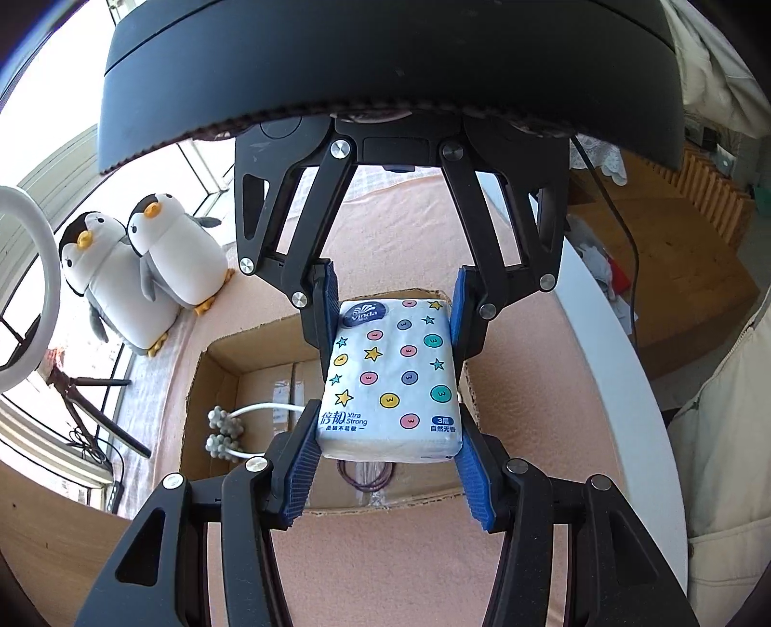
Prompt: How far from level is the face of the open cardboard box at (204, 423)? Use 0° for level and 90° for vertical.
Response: 83 degrees

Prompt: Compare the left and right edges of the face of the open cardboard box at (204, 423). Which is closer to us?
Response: the left edge

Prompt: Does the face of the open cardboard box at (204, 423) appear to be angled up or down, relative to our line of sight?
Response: up

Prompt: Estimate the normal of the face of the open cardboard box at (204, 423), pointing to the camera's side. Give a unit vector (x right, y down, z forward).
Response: [0.92, -0.32, -0.24]

